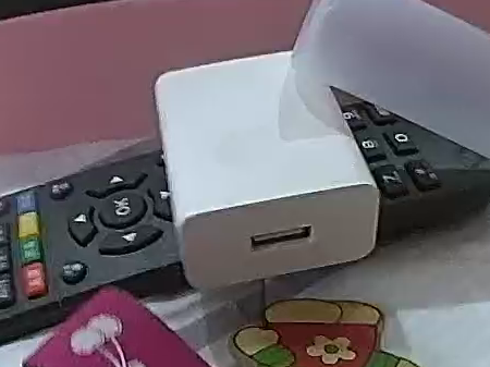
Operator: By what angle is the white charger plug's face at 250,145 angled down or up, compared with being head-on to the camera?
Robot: Up by 46°
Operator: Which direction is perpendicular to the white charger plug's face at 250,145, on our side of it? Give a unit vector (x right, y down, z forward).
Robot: (-0.11, -0.68, -0.72)
